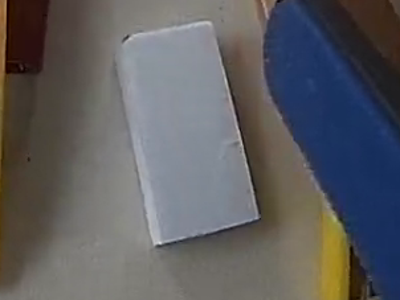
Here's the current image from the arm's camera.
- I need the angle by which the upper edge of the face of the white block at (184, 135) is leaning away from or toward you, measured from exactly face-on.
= away by 12 degrees
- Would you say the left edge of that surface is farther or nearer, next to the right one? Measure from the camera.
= nearer
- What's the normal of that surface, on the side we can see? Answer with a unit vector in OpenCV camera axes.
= x=0.25, y=-0.19, z=-0.95
